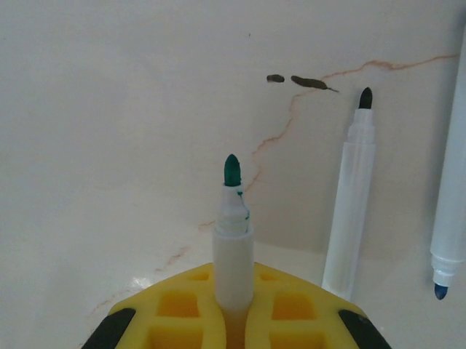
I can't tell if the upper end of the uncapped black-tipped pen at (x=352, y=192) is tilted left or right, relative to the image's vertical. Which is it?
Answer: Right.
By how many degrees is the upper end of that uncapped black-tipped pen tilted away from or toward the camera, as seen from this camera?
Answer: Toward by 15°.
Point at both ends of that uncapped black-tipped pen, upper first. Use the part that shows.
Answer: (x=368, y=87) and (x=335, y=296)
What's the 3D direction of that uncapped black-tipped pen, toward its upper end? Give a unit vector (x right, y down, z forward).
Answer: [0.06, -0.97, -0.22]
